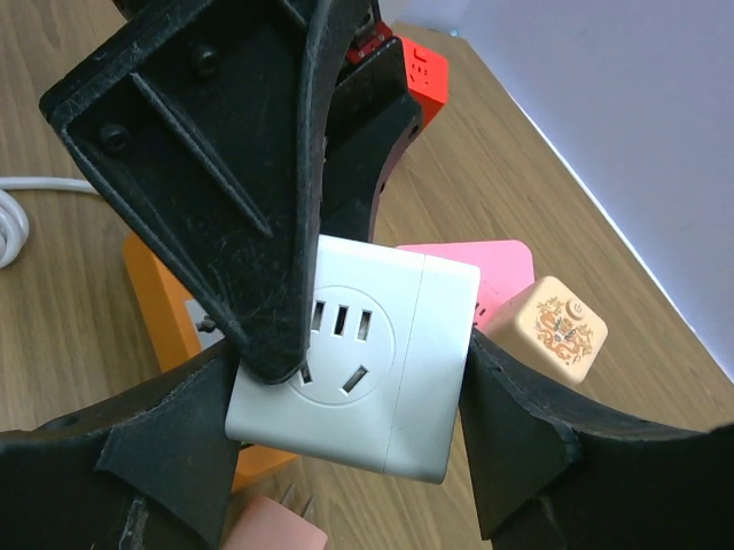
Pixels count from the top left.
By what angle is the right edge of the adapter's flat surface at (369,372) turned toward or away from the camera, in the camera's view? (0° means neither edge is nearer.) toward by 2°
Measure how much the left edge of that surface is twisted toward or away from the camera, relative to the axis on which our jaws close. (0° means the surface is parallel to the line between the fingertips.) away by 2°
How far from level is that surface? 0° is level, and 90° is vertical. 37°
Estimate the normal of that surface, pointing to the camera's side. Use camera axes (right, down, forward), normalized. x=-0.04, y=-0.20, z=-0.98
